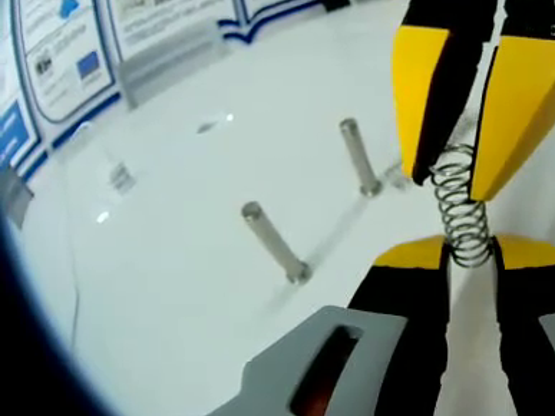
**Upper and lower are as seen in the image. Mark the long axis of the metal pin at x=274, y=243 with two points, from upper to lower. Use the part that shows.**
x=246, y=203 and x=305, y=281

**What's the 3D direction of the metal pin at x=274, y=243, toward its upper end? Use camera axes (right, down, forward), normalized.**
(-0.42, -0.68, -0.61)

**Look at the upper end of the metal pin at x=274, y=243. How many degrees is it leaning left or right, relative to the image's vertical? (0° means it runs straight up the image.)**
37 degrees left

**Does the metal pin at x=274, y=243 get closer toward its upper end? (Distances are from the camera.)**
yes

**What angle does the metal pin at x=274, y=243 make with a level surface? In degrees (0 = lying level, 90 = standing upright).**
88 degrees

